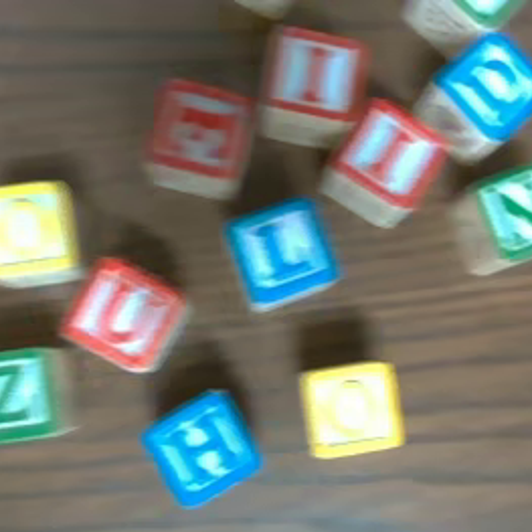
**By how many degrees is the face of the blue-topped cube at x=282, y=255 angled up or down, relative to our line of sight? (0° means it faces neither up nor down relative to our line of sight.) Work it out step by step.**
Normal (right, down, forward): (0.03, -0.15, -0.99)
Result: up by 9°

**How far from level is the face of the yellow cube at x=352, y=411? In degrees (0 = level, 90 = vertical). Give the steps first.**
Normal (right, down, forward): (0.04, -0.12, -0.99)
Up: (0.05, -0.15, -0.99)
Result: 2°

